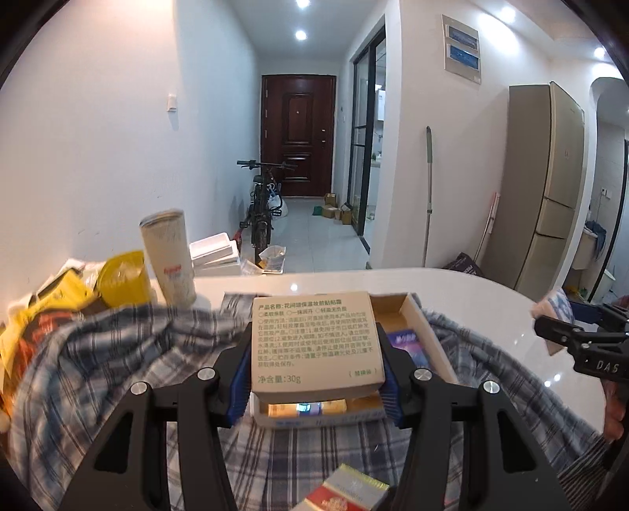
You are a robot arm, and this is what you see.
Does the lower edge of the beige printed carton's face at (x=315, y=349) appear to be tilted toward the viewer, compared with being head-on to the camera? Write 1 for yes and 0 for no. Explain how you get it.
Normal (right, down, forward): x=-0.01, y=-0.64, z=-0.77
Result: 1
